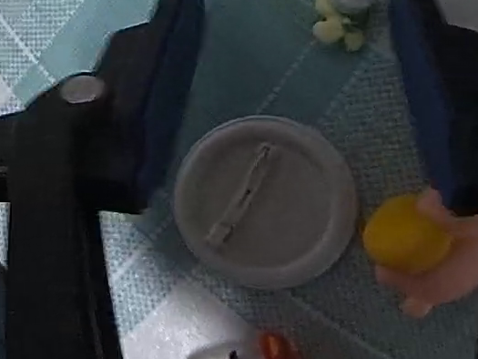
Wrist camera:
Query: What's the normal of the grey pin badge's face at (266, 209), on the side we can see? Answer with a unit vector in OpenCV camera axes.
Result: (-0.31, 0.03, -0.95)
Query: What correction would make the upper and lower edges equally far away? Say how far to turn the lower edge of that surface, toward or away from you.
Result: turn it 5° toward me
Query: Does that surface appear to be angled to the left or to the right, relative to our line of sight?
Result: to the left
